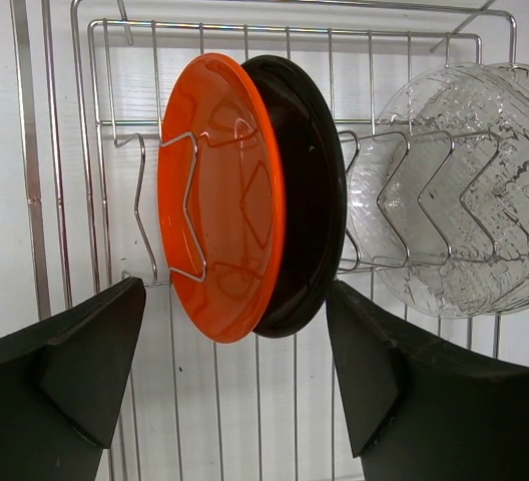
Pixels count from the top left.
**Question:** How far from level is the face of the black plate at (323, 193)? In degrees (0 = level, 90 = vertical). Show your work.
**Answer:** Normal (right, down, forward): (-0.75, 0.10, -0.65)
Up: (0.21, 0.11, -0.97)
Result: 61 degrees

